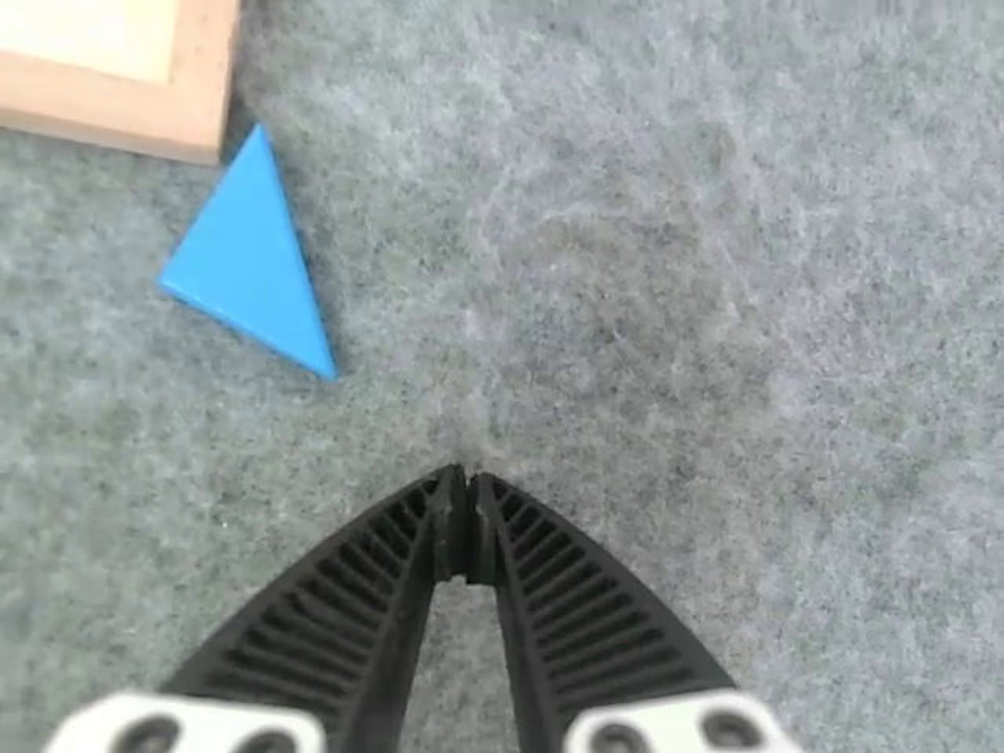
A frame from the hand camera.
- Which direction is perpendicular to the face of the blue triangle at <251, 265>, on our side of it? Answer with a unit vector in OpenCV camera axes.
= [0.33, -0.06, -0.94]
